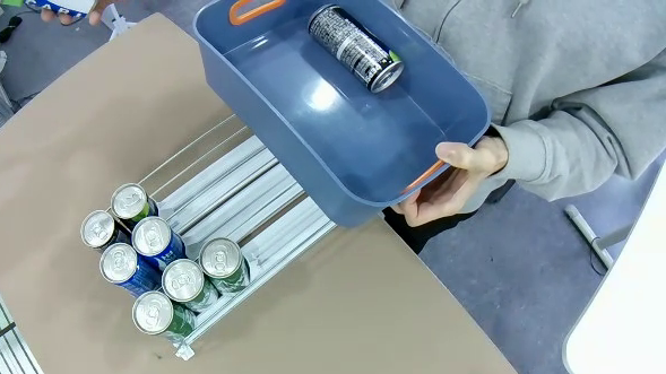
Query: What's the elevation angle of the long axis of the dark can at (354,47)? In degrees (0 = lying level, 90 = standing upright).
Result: 3 degrees
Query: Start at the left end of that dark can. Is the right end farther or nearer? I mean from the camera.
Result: nearer
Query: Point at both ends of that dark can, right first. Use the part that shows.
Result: (391,84) and (316,11)
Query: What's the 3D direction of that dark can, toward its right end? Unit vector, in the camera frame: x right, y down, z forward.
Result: (0.61, 0.76, -0.21)
